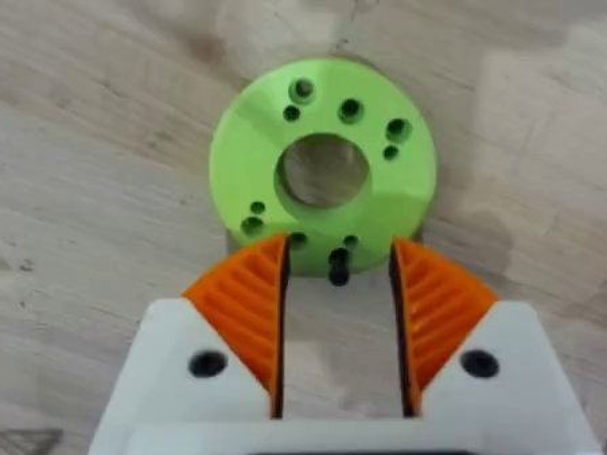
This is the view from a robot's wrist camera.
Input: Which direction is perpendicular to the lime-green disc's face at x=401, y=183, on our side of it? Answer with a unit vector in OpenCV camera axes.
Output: [-0.04, 0.41, -0.91]
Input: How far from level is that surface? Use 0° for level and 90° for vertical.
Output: 1 degree.
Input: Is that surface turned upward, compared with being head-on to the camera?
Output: Nope.
